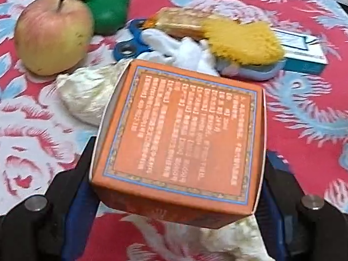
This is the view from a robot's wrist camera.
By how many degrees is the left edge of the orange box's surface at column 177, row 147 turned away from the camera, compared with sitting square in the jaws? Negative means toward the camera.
-4
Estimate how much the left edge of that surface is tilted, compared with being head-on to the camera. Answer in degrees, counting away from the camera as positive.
-5
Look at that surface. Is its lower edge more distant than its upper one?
Nope
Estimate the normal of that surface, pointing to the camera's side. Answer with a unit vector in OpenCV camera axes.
(0.08, -0.35, -0.93)
